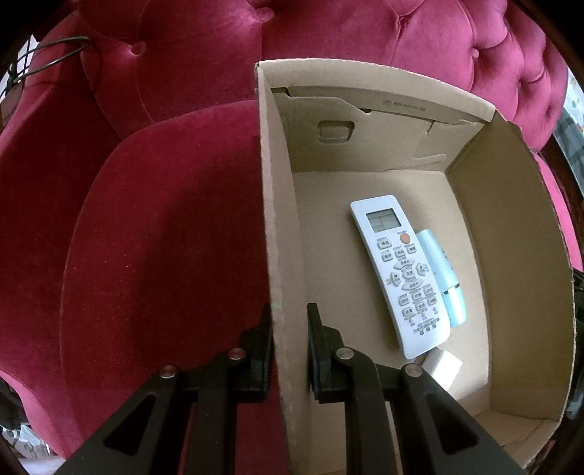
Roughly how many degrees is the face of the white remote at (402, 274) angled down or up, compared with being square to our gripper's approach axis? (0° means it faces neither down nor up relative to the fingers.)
39 deg up.

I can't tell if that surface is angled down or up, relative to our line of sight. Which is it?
Up.

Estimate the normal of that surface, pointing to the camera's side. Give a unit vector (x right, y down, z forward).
x=-0.03, y=-0.46, z=-0.89

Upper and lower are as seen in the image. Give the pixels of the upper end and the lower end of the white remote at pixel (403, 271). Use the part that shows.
(368, 194) and (428, 352)

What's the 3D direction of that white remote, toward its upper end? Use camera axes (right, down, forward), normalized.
x=-0.23, y=-0.86, z=0.46

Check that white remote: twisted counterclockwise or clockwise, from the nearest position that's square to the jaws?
Counterclockwise.

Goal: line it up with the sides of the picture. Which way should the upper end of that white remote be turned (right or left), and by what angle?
Turn it 21 deg right.

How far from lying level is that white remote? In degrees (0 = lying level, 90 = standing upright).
3 deg.

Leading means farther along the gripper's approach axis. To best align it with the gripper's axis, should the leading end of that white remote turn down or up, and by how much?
Turn it 50 deg down.

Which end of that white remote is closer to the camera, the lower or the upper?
Lower.

